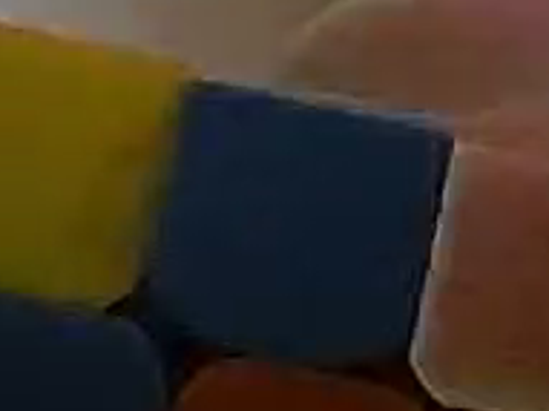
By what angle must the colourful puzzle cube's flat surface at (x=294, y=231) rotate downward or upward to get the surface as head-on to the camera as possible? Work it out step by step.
Normal (right, down, forward): [-0.01, -0.13, -0.99]
Result: Turn it 6° downward
